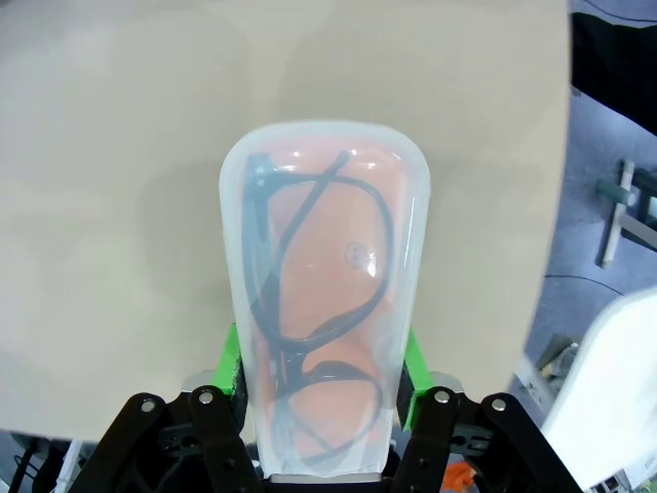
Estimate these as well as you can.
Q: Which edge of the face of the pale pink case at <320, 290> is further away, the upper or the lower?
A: the lower edge
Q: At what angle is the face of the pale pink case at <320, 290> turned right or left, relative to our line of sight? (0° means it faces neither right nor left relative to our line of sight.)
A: 2° right
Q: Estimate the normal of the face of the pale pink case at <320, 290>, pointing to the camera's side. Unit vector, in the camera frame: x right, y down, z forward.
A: x=0.05, y=0.31, z=-0.95
